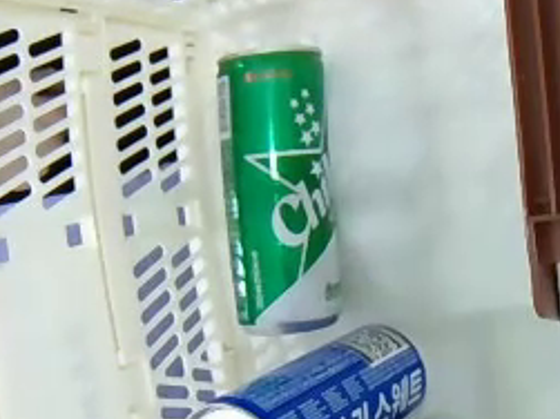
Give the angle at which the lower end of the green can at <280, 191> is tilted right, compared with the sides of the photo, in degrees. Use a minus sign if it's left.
5
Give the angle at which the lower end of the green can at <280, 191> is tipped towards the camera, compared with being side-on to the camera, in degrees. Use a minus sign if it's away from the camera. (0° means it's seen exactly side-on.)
1
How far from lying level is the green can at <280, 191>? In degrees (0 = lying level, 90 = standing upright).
1°
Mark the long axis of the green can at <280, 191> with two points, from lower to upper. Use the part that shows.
<294, 332> and <271, 50>
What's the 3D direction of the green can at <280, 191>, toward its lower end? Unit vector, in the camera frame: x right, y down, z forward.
[0.10, 0.99, 0.00]
